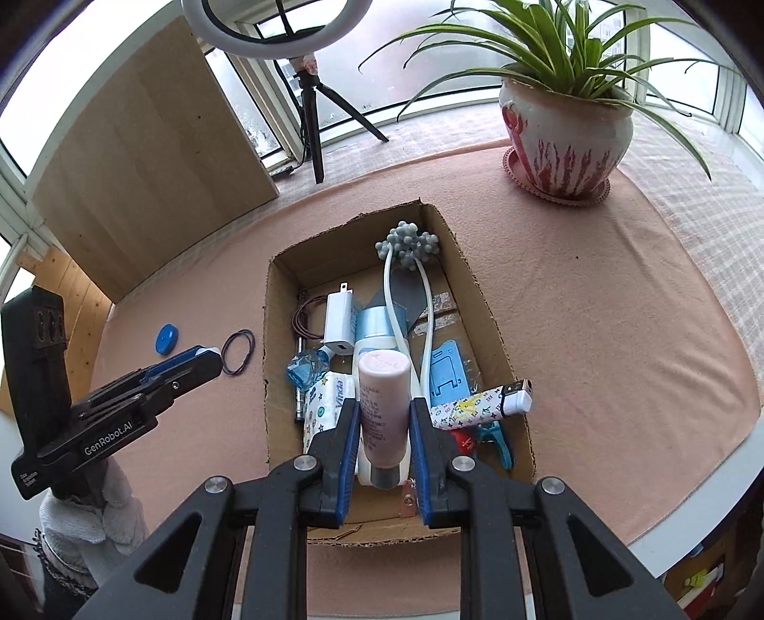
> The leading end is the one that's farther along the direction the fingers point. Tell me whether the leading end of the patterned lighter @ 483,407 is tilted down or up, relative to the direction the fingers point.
Down.
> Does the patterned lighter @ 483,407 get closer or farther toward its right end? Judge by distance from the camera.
Closer.
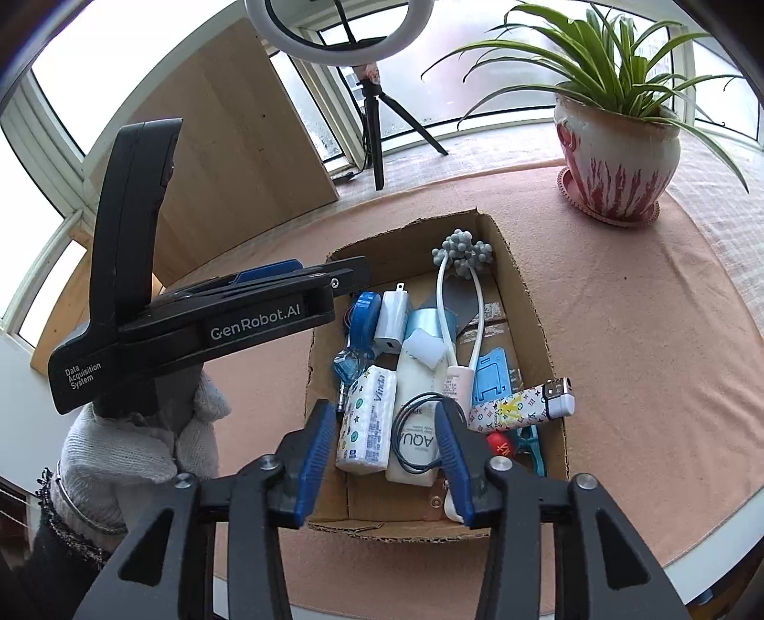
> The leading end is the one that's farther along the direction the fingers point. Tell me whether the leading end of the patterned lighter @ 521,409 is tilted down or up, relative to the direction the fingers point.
Down.
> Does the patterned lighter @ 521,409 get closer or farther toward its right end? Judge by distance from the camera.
Closer.
